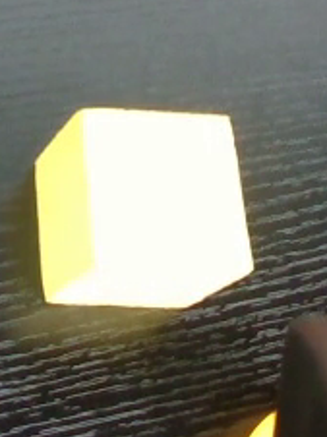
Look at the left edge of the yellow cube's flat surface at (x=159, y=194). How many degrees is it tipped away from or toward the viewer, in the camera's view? Toward by 22°
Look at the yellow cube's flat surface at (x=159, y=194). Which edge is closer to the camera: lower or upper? Lower
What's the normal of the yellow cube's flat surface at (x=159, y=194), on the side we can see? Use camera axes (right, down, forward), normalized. (0.37, -0.29, -0.88)
